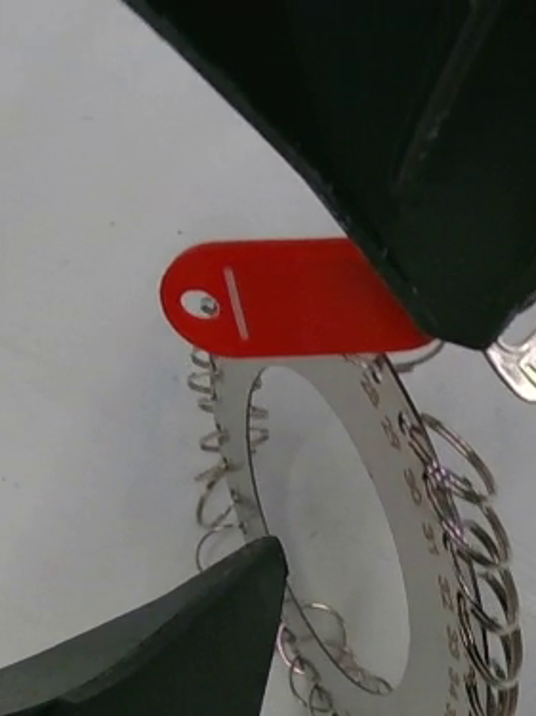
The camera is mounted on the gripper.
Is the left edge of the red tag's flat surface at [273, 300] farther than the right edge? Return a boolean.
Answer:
true
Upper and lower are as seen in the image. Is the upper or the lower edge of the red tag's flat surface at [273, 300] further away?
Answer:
the lower edge
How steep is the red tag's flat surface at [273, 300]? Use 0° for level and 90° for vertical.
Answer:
52°
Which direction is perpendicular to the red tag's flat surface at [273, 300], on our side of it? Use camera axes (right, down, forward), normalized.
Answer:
x=-0.29, y=0.50, z=-0.81
